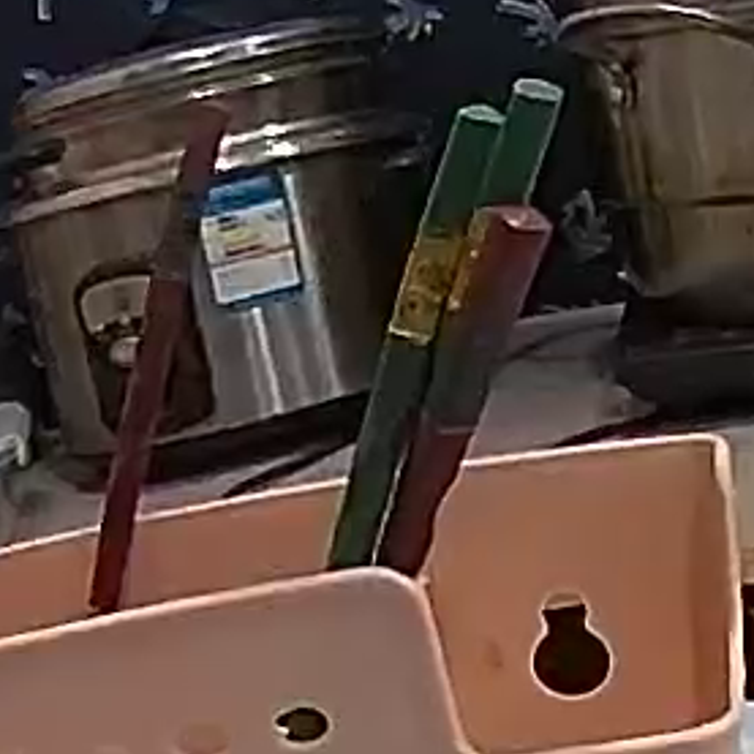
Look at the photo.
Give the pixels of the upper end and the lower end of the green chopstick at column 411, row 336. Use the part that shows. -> column 484, row 105 and column 347, row 571
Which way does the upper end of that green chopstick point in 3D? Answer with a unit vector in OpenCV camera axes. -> [0.22, -0.93, -0.29]
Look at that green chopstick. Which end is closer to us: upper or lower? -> the upper end
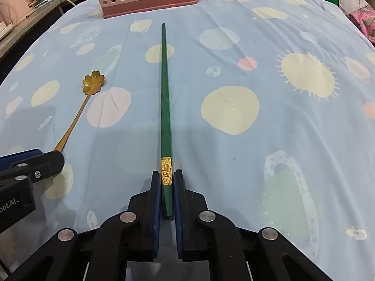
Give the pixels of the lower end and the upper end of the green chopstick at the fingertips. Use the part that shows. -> column 168, row 219 and column 163, row 23
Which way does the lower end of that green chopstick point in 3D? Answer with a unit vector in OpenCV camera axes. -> [0.08, 0.83, -0.55]
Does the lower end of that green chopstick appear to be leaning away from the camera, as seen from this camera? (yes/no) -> no
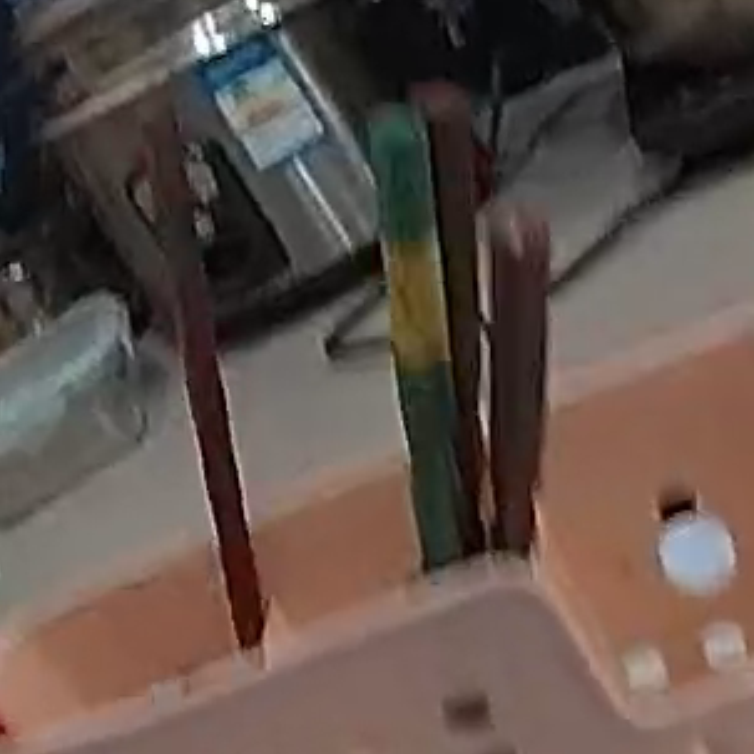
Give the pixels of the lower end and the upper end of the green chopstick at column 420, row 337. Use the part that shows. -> column 444, row 571 and column 396, row 105
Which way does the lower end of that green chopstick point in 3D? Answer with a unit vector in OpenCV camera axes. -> [0.11, 0.89, 0.44]
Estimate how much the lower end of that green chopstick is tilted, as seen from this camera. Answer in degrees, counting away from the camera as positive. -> 26
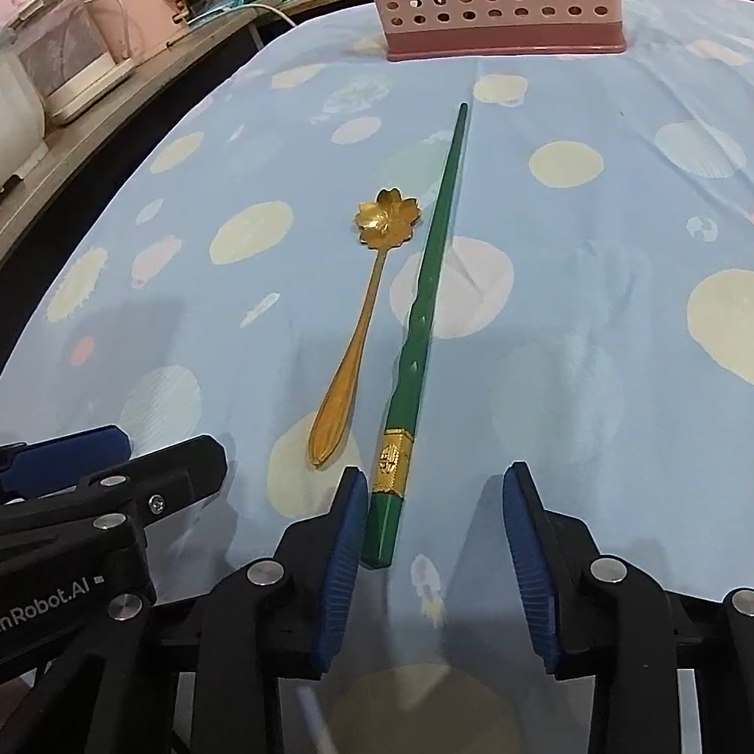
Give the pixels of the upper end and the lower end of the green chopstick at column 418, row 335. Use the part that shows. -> column 465, row 103 and column 375, row 569
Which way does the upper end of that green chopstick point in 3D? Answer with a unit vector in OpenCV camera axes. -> [0.20, -0.84, 0.50]
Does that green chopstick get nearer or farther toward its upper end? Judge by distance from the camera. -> farther
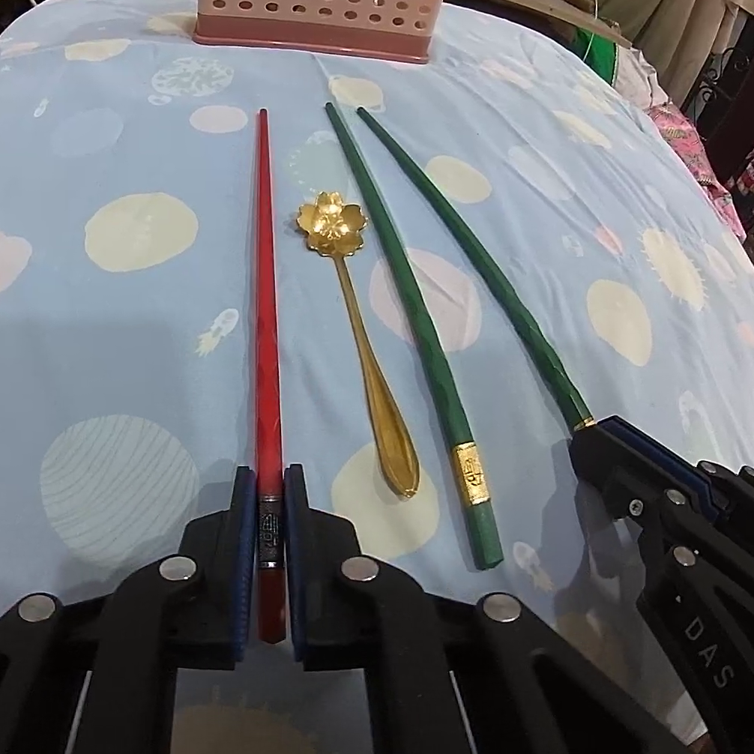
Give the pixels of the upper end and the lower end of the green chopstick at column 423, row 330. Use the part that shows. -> column 327, row 103 and column 490, row 567
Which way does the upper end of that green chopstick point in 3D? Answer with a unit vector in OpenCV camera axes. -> [-0.24, -0.88, 0.42]
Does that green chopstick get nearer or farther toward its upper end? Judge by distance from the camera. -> farther
